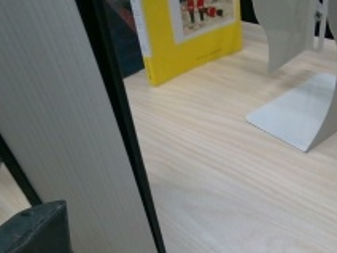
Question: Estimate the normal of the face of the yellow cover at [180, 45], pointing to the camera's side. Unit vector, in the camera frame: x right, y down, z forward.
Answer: (0.52, 0.37, -0.77)

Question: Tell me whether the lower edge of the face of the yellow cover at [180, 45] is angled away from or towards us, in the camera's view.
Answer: away

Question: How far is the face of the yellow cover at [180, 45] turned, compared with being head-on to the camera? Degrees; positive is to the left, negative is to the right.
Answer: -34

